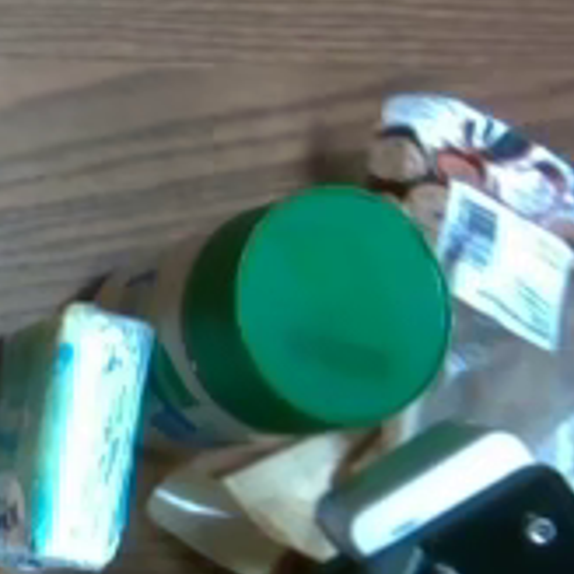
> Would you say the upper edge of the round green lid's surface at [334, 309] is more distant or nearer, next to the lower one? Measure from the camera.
More distant
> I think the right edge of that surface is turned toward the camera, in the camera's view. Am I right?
No
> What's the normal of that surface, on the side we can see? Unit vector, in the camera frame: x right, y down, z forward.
x=0.61, y=-0.21, z=-0.76
